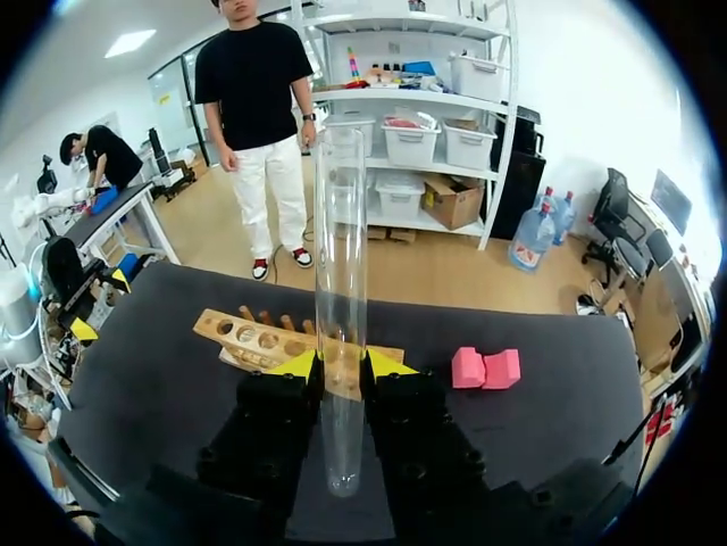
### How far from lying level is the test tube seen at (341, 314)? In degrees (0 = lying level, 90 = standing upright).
45 deg

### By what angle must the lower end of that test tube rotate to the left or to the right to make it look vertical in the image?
0 deg

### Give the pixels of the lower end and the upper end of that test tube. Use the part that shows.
(345, 496) and (342, 127)

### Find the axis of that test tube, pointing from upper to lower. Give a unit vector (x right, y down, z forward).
x=0.00, y=1.00, z=0.00

